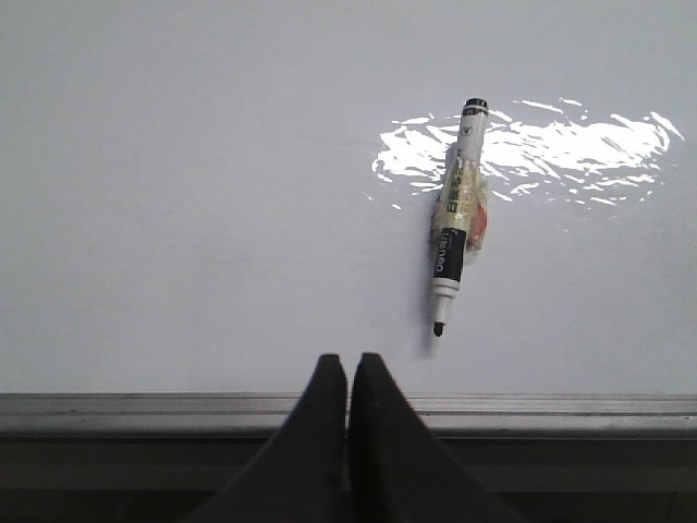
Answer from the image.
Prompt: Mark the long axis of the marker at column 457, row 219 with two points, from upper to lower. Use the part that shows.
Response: column 478, row 98 and column 438, row 336

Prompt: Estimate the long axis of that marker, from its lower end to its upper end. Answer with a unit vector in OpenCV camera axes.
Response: [0.21, -0.95, 0.22]

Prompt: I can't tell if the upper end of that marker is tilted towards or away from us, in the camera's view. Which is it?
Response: Away from us.

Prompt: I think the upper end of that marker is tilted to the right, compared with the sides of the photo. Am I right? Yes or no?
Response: Yes.

